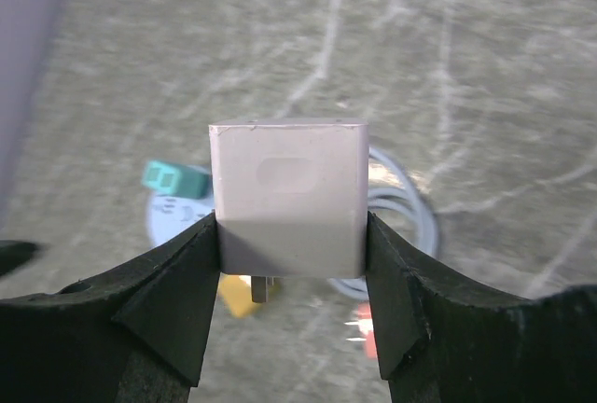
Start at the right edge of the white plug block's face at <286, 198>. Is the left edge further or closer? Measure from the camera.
Further.
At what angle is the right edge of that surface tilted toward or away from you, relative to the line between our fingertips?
4° toward me.
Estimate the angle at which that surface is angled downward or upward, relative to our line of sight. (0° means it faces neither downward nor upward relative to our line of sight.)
17° downward.
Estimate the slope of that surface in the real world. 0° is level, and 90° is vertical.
29°.
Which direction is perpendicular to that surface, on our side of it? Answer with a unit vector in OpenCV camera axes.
(-0.11, 0.30, -0.95)
